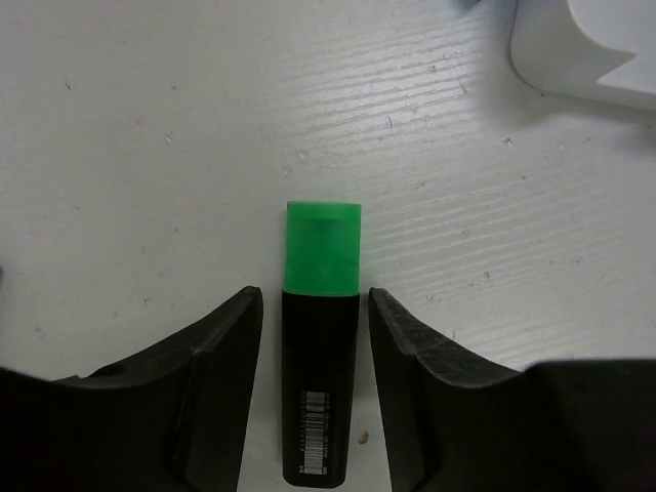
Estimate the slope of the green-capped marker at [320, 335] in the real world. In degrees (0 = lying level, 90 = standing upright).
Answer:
2°
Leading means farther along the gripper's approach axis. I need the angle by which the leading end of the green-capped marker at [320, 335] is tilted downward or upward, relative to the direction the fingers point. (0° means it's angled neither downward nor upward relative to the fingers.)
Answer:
44° up
